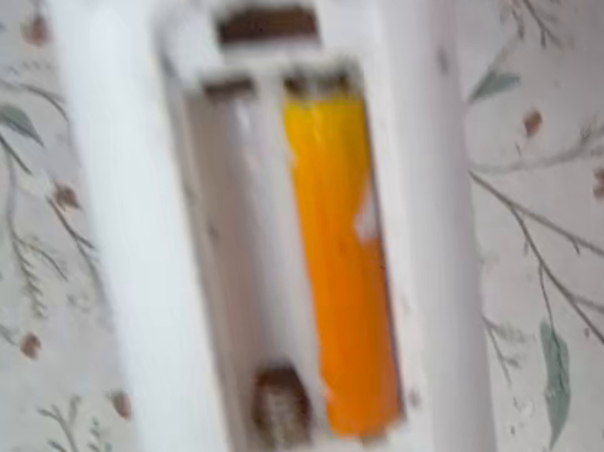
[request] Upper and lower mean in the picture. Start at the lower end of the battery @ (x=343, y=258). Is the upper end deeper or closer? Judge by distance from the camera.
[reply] Closer
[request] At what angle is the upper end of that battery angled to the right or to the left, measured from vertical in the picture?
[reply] 7 degrees to the left
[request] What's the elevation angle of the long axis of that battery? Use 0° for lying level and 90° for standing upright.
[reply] 38 degrees
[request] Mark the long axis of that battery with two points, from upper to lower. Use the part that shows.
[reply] (x=320, y=76) and (x=366, y=439)
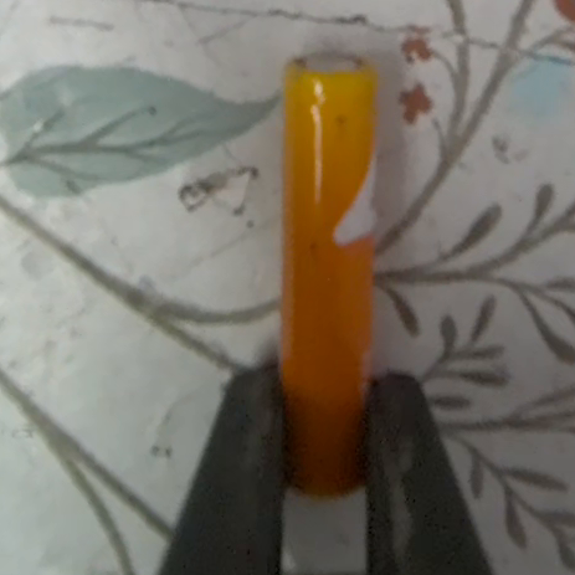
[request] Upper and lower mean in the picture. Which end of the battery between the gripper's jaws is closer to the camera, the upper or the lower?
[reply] The upper end
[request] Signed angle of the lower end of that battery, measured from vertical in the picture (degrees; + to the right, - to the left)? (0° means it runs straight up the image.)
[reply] 0
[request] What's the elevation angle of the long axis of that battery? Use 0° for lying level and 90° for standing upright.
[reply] 1 degree
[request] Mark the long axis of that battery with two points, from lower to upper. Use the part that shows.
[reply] (x=325, y=496) and (x=327, y=62)
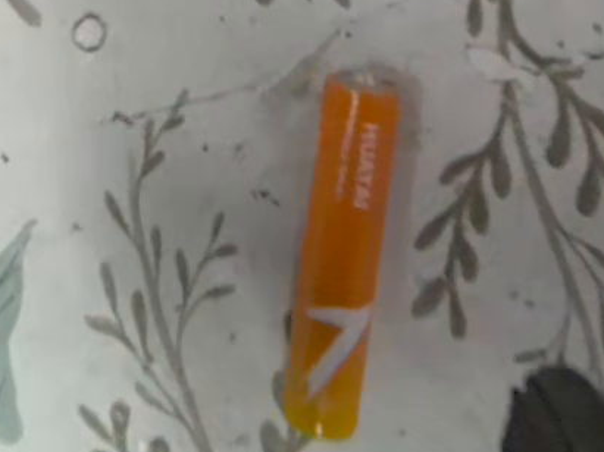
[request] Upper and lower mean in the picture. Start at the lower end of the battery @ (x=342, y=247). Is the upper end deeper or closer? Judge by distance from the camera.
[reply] Closer
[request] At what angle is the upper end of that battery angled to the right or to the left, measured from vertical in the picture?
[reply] 7 degrees to the right
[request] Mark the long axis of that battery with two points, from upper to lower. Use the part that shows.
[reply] (x=364, y=75) and (x=317, y=438)
